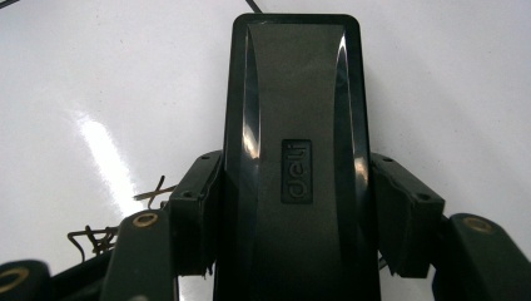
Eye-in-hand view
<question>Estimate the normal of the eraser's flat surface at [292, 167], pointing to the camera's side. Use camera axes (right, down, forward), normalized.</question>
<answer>x=-0.04, y=-0.27, z=-0.96</answer>
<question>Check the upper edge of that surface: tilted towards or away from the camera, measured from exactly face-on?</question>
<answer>away</answer>
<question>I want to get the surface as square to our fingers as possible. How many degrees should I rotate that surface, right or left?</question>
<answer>turn it right by 4°</answer>
